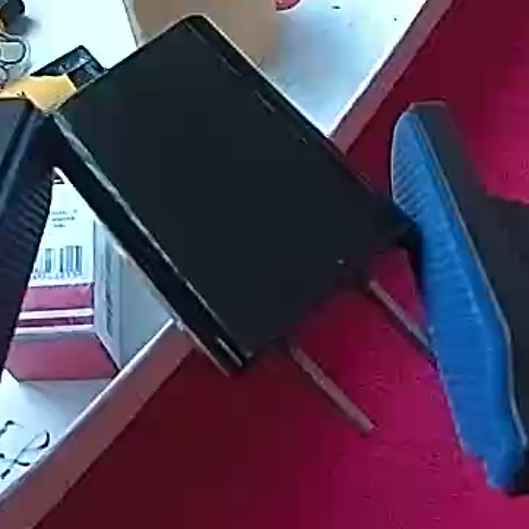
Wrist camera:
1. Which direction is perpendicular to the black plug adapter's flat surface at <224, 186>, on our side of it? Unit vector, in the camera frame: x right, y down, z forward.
x=0.00, y=-0.23, z=-0.97
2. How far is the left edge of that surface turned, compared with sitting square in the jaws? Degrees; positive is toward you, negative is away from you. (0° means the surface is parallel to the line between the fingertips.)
-3
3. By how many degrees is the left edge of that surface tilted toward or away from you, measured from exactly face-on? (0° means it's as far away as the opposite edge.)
3° away
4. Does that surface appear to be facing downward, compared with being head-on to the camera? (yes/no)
no
